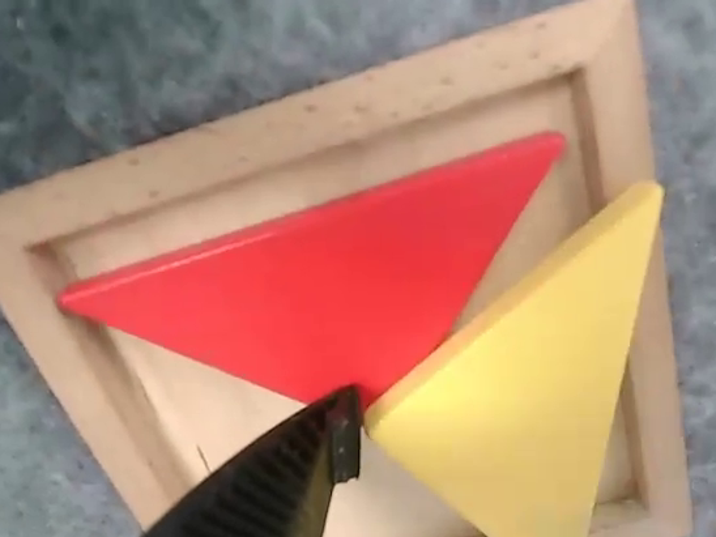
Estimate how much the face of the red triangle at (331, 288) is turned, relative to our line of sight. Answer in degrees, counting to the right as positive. 0
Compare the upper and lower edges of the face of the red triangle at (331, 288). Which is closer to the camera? the upper edge
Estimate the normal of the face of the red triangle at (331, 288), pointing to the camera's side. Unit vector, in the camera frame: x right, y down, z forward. (0.03, 0.39, -0.92)
